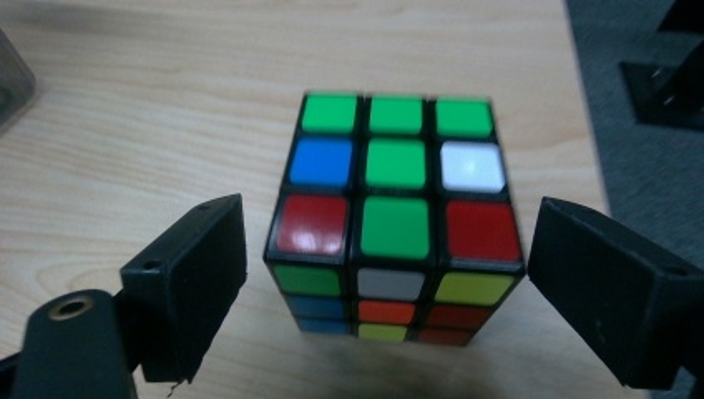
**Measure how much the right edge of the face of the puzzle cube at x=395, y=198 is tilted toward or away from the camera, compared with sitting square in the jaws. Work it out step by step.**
Normal (right, down, forward): (-0.03, -0.57, -0.82)
Line between the fingertips: (1.00, 0.01, 0.01)
Result: toward the camera by 2 degrees

